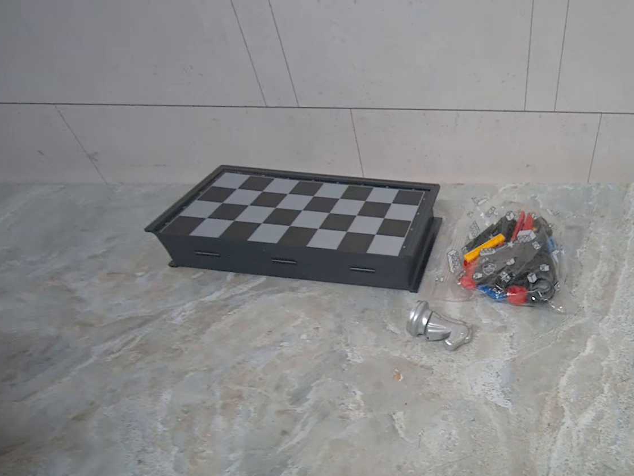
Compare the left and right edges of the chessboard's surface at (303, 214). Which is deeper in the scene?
Left
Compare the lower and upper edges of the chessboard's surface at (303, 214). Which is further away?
Upper
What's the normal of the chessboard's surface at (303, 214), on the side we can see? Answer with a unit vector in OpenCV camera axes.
(-0.24, -0.83, -0.51)
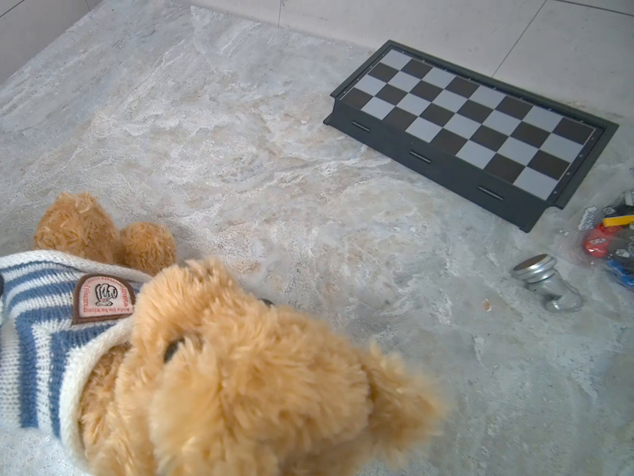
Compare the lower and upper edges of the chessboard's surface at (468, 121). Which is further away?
Upper
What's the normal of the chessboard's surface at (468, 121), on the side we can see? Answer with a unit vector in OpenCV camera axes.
(0.20, -0.52, -0.83)
